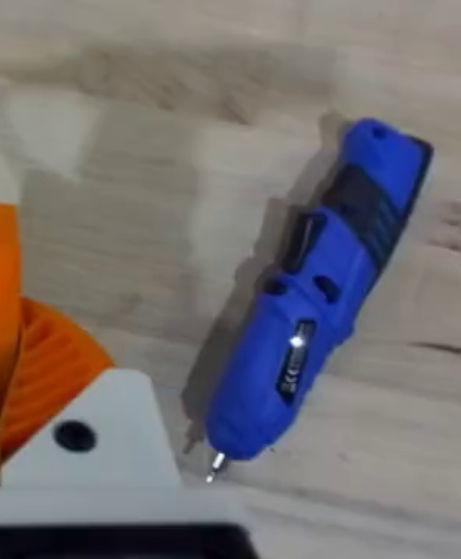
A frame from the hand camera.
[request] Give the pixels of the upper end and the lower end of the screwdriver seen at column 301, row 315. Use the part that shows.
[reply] column 407, row 128 and column 207, row 482
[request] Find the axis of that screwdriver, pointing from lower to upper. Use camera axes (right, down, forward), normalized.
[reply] (0.43, -0.90, -0.06)
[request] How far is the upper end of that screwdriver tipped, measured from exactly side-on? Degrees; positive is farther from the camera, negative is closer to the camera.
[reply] -4
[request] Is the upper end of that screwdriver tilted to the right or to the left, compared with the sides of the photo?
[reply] right
